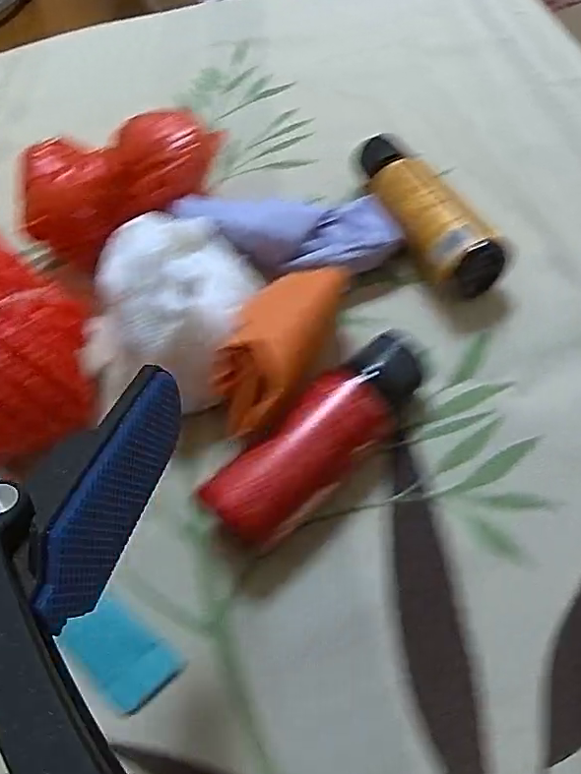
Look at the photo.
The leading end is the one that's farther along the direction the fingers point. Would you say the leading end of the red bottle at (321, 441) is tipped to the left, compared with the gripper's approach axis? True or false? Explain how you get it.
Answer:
Ends: upper (410, 345); lower (230, 534)
Axis, lower to upper (right, down, forward): [0.68, -0.67, 0.29]
Fingers: [0.15, -0.53, 0.84]
Result: false
